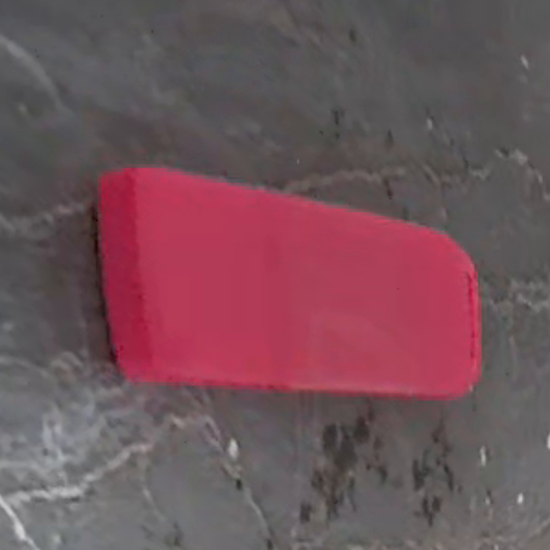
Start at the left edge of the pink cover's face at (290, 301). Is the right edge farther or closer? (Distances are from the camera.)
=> farther
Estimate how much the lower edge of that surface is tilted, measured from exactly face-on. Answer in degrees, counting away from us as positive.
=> -5
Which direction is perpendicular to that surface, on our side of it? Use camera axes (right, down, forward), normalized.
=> [0.72, -0.07, -0.69]
